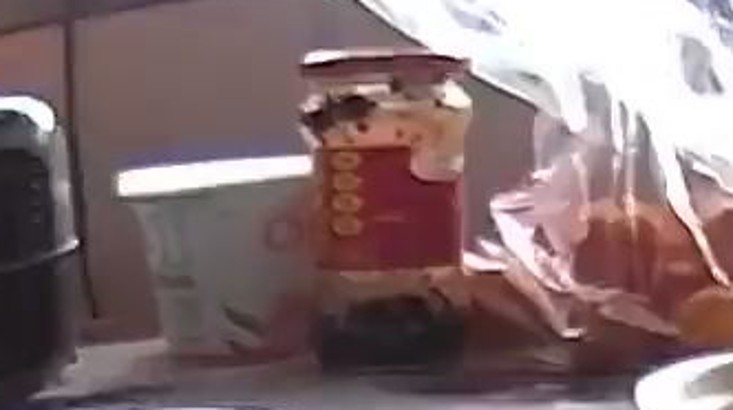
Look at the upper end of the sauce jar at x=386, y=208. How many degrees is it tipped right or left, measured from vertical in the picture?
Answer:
0°.
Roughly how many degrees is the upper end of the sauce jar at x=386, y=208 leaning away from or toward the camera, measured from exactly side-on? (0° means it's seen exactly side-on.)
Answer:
Toward the camera by 5°.
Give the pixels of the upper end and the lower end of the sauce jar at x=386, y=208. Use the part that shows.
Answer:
x=387, y=49 and x=386, y=368
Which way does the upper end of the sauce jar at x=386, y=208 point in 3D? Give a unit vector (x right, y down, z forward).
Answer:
[-0.02, -1.00, -0.08]
